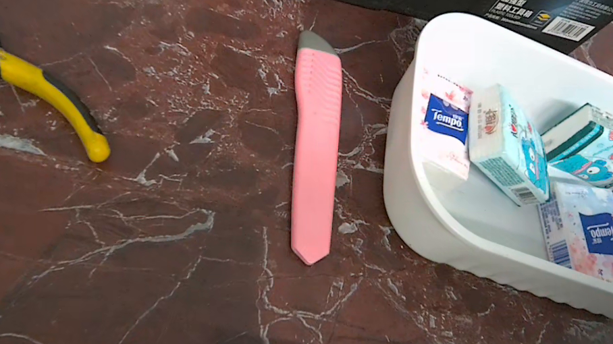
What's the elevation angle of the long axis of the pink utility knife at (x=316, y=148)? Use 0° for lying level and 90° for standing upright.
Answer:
4°.
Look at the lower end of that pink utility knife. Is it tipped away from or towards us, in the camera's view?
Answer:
Towards.
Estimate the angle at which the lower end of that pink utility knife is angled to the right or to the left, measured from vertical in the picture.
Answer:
3° left.
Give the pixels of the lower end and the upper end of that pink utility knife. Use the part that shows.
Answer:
(x=309, y=264) and (x=323, y=32)
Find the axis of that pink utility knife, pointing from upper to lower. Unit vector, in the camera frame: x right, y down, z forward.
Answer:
(-0.07, 0.92, -0.38)
